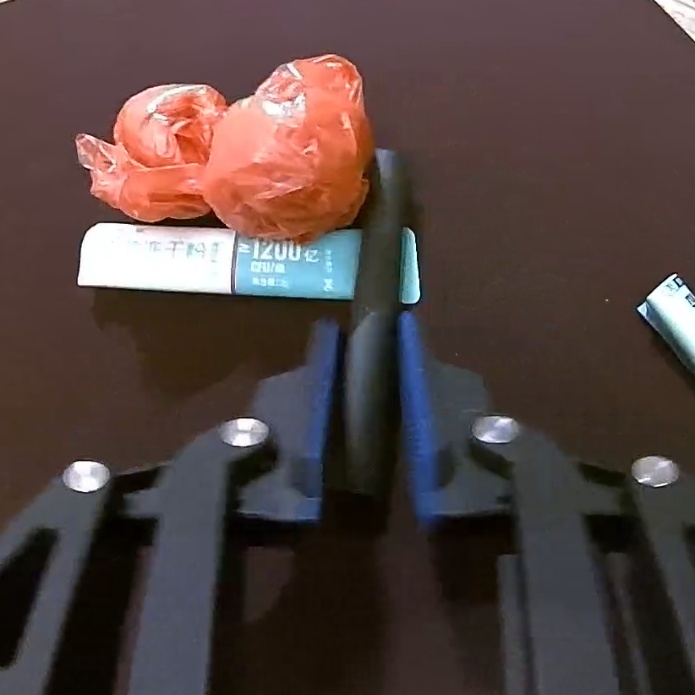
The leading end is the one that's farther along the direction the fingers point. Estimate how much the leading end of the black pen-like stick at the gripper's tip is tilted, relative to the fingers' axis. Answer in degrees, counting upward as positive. 35
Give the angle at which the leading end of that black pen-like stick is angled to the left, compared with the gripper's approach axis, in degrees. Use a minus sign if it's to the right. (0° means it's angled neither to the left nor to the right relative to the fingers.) -7
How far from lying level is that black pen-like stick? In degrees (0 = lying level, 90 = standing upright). 1°
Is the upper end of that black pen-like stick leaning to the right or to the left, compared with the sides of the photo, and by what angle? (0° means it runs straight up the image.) 6° right
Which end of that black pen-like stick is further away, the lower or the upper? upper
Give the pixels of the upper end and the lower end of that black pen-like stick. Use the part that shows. (392, 150) and (357, 495)
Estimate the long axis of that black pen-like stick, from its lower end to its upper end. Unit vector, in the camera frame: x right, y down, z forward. (0.12, -0.91, 0.41)
